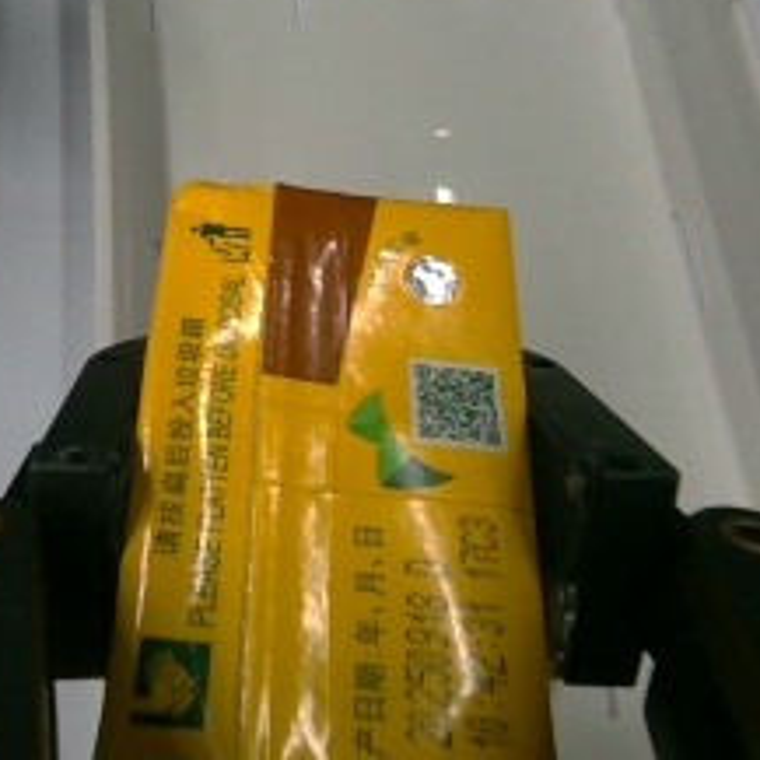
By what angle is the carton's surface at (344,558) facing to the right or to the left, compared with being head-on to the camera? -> Right by 9°
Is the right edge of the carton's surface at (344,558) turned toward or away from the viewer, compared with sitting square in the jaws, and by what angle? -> Away by 1°
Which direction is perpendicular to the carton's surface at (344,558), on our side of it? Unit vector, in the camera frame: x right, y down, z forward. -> x=0.20, y=-0.33, z=-0.92
